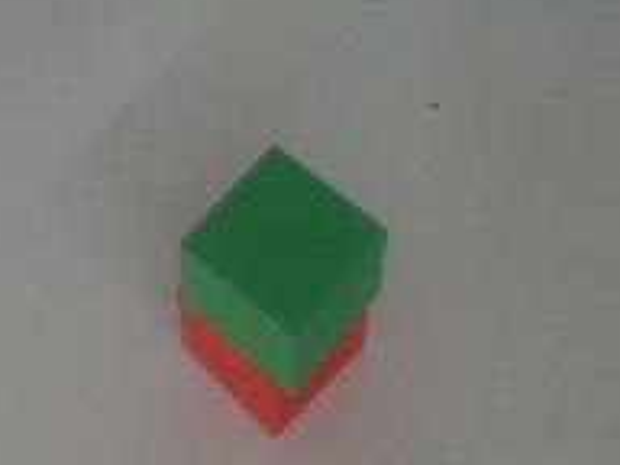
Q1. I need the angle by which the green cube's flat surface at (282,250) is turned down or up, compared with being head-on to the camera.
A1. 24° up

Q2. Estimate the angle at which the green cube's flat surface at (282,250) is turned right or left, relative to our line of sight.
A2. 3° left

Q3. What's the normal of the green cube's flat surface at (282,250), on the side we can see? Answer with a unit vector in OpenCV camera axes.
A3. x=-0.03, y=-0.42, z=-0.91

